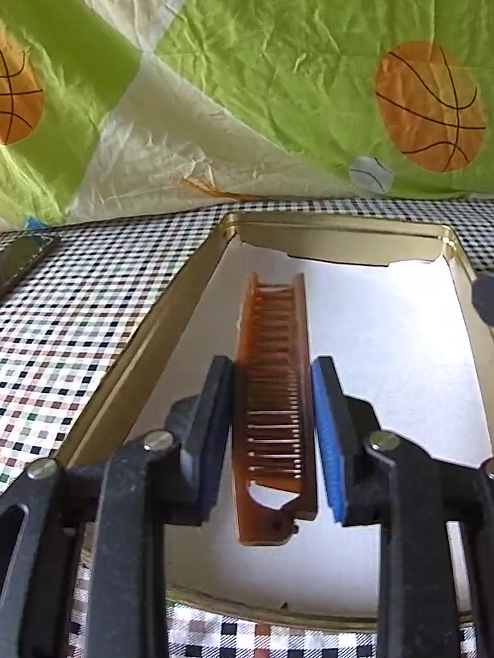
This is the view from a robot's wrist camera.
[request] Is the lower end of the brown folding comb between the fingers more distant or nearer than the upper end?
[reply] Nearer.
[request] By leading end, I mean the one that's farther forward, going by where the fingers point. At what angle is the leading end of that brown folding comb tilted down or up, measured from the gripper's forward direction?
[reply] 30° up.
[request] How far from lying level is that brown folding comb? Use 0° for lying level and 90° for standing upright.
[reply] 15°.
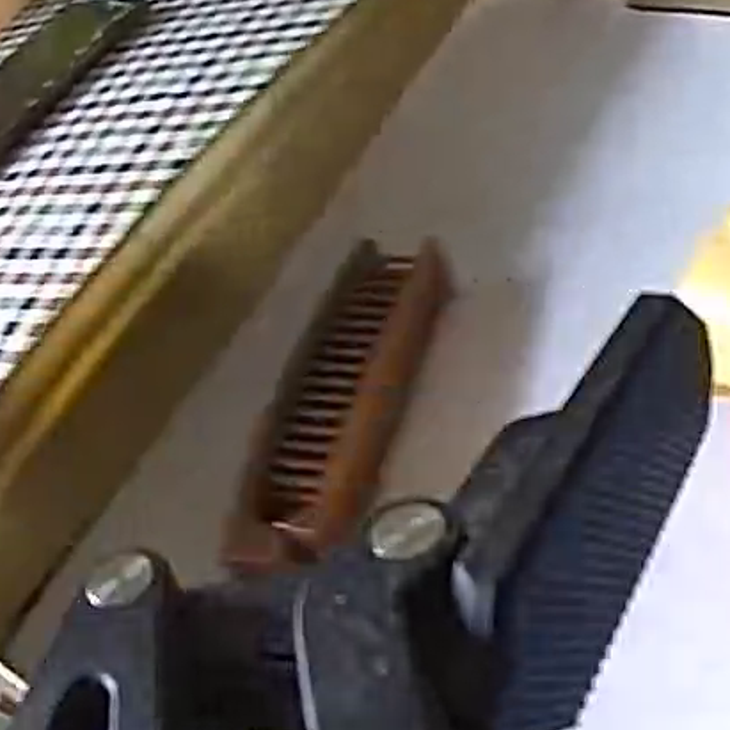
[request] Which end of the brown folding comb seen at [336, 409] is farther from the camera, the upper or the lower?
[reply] Upper.
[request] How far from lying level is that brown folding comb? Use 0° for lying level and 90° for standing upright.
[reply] 2°.
